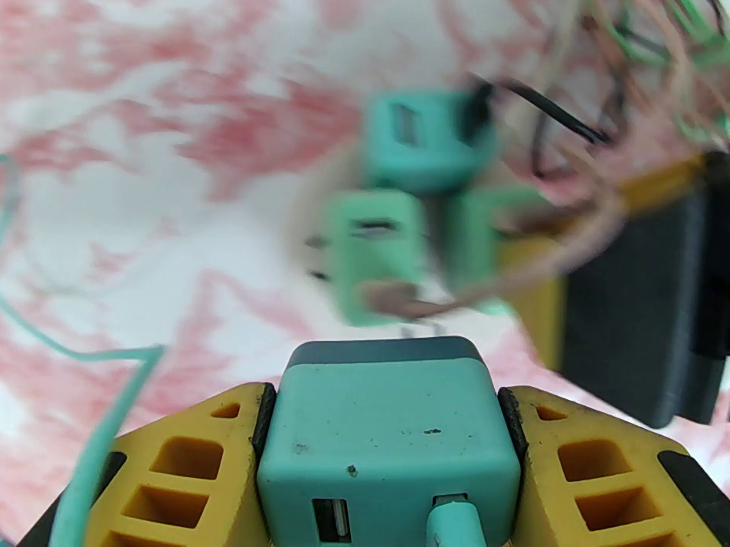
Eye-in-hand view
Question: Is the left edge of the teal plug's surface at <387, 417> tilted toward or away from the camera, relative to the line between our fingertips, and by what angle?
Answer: away from the camera by 3 degrees

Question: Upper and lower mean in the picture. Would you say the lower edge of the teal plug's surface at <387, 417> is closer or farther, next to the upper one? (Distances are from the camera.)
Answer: closer

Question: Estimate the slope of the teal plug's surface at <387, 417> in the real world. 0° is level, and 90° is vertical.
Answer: 66 degrees

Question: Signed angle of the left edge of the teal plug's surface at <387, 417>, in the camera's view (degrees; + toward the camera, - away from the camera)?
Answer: -3

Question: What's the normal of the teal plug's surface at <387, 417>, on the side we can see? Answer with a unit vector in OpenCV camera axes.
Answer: x=-0.05, y=-0.88, z=-0.47

